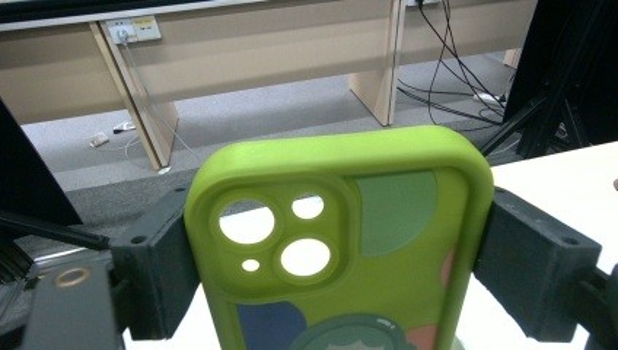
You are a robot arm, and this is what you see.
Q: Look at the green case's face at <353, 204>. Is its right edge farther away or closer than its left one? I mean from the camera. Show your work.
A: Normal (right, down, forward): (0.08, 0.39, -0.92)
Result: Farther away.
